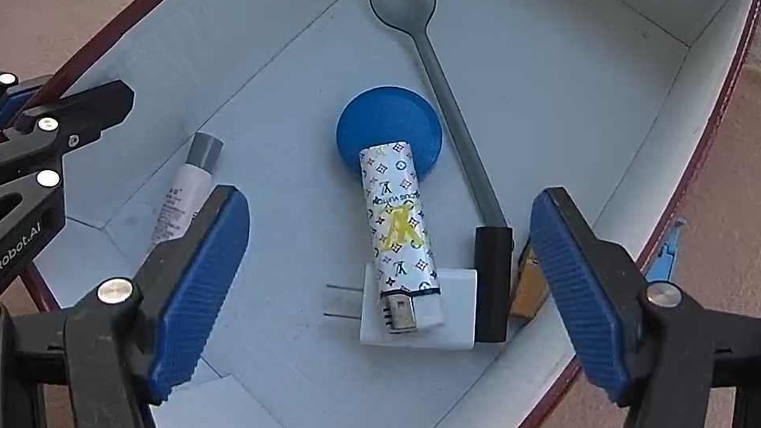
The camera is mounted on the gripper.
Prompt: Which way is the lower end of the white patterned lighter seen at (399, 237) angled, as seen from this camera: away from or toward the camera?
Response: Toward the camera

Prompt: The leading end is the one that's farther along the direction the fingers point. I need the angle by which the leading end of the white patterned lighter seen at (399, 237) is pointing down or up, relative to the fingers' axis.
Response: Up by 42 degrees

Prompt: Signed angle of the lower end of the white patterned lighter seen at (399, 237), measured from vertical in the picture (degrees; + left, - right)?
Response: -11

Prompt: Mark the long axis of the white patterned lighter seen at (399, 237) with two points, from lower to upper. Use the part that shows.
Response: (417, 330) and (382, 143)

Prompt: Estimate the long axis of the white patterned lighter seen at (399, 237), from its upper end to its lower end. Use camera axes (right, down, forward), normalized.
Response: [0.16, 0.95, -0.28]

